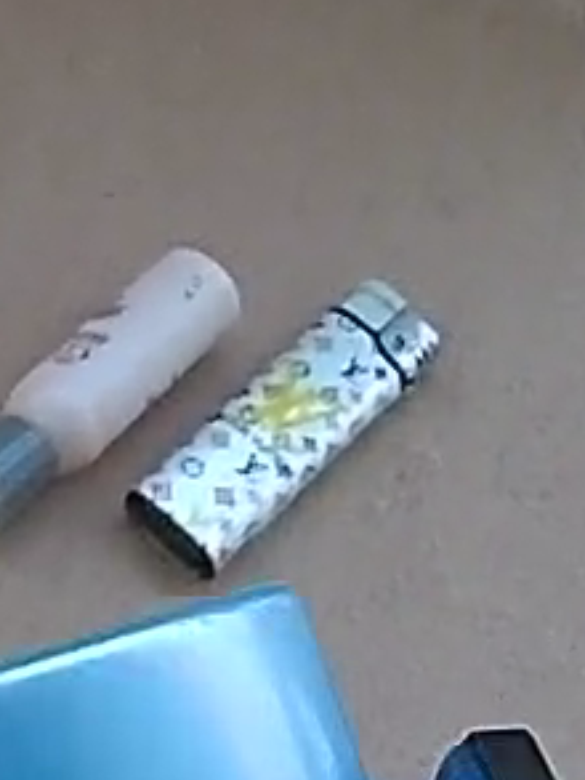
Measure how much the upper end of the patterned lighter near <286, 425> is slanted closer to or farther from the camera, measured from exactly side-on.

Farther by 38 degrees

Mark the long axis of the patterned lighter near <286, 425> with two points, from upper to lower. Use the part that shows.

<408, 301> and <163, 548>

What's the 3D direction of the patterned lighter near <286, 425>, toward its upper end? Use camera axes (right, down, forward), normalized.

[0.56, -0.55, 0.62]

